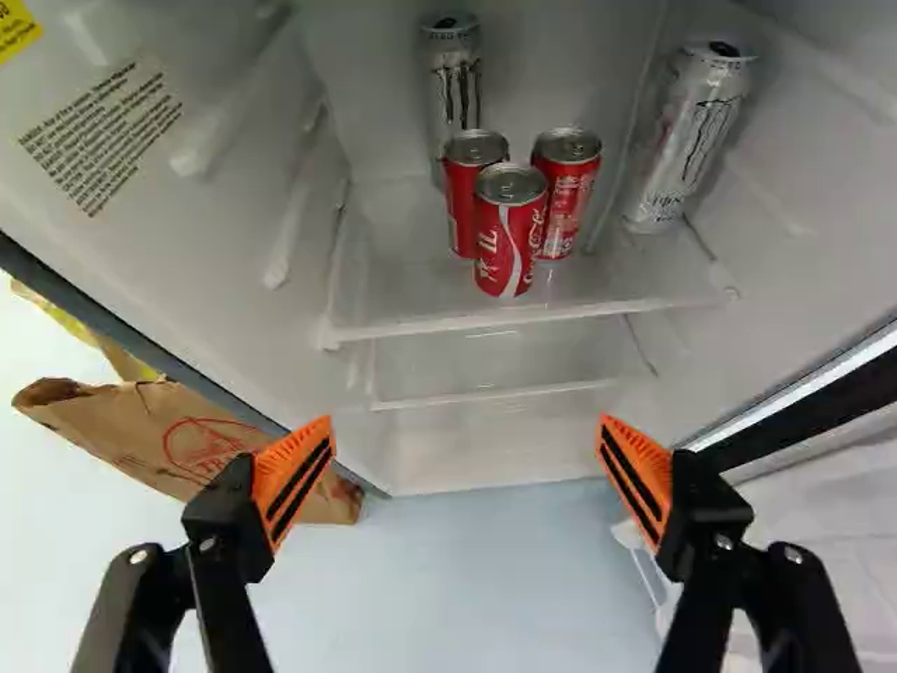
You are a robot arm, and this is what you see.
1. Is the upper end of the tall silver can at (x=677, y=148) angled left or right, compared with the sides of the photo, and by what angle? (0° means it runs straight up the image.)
23 degrees right
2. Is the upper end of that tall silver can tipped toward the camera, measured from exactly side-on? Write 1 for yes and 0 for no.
1
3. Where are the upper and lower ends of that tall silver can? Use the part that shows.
(x=722, y=39) and (x=640, y=234)
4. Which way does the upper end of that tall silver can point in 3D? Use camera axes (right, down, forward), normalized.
(-0.10, -0.59, -0.80)
